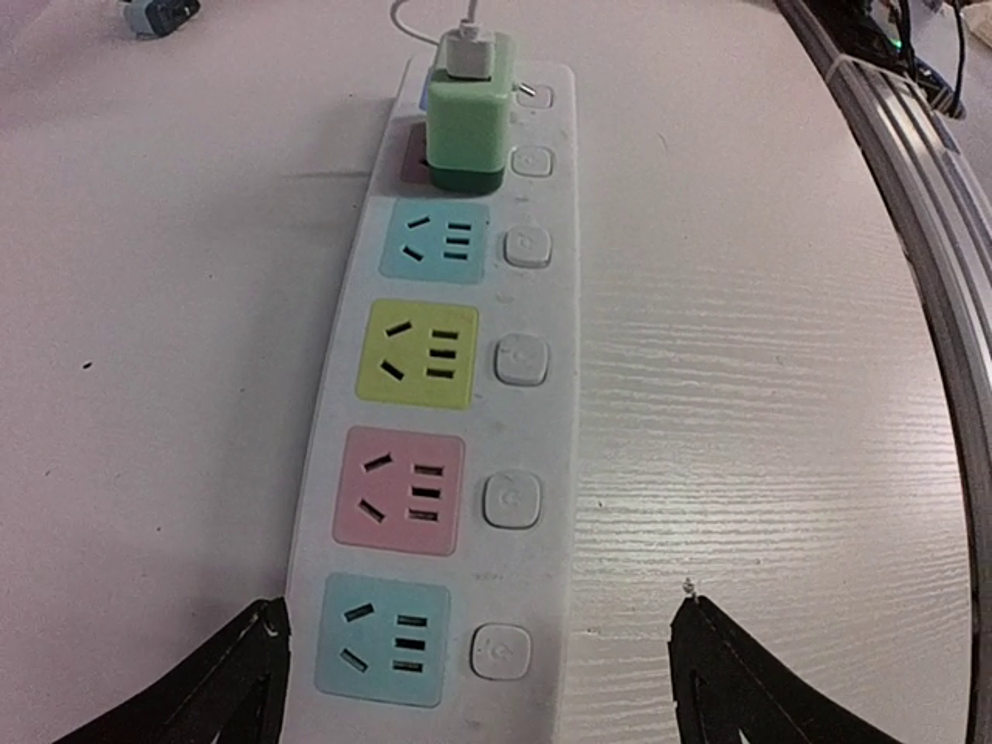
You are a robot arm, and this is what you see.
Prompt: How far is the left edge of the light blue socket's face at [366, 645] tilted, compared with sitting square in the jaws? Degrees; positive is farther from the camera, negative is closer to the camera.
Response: -3

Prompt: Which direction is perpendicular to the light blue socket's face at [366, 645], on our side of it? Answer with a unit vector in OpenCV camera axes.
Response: x=0.07, y=-0.38, z=-0.92

